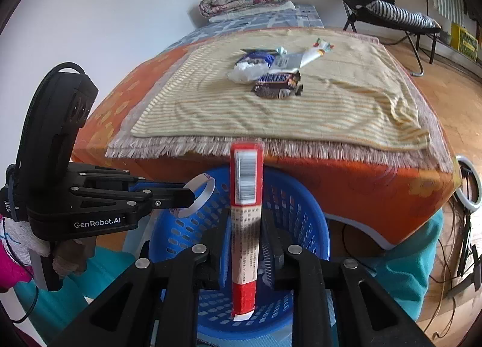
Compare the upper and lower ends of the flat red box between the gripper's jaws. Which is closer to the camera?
Upper
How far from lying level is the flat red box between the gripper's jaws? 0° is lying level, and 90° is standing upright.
41 degrees
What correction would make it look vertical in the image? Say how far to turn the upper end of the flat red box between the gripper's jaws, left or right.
Turn it 1 degree left
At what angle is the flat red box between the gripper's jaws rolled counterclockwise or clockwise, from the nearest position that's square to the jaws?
0 degrees
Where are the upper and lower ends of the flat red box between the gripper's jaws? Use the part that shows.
(x=247, y=142) and (x=243, y=321)
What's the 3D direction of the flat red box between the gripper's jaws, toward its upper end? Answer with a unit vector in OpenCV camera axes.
(0.01, -0.98, -0.19)
